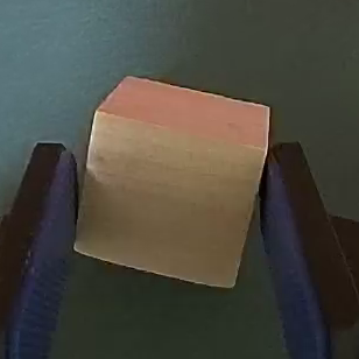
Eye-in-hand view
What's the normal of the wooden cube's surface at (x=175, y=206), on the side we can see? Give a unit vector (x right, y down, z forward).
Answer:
x=-0.15, y=0.50, z=-0.85
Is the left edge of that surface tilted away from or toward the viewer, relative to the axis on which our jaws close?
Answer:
Away.
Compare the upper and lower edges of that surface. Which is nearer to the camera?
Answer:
Upper.
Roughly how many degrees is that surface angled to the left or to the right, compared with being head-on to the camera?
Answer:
Left by 11°.
